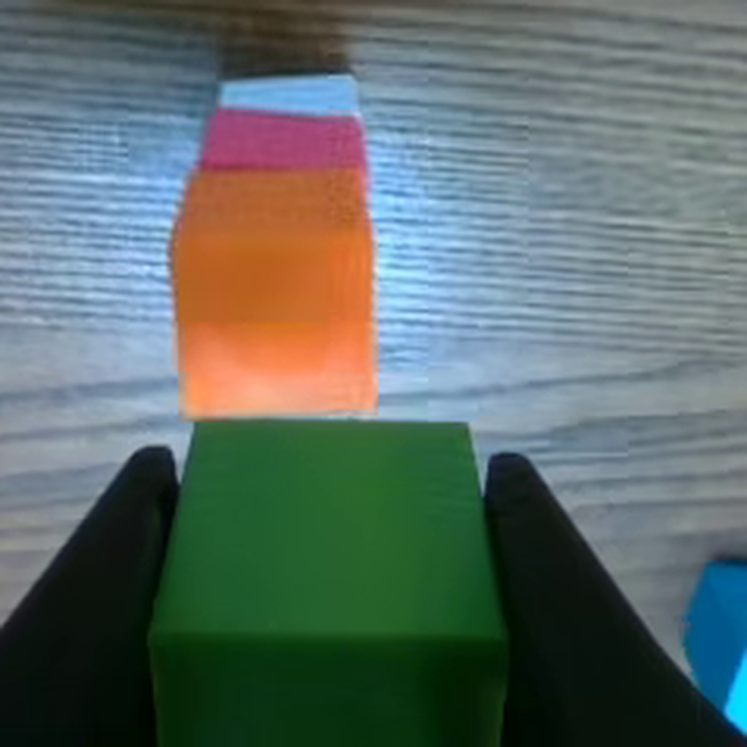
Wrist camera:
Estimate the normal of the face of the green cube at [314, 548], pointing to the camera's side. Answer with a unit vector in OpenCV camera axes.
[0.02, -0.78, -0.62]

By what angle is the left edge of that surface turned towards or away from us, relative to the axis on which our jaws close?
1 degree away.

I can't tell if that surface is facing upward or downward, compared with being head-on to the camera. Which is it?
Up.

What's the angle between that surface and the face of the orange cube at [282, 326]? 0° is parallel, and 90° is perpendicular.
77 degrees.

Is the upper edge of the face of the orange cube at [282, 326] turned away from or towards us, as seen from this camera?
Towards.

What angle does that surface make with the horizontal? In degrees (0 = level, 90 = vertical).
5 degrees.

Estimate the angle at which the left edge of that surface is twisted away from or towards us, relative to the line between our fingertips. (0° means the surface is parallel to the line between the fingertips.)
0 degrees.

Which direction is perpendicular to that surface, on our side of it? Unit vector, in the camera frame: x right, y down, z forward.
[0.03, 0.44, -0.90]

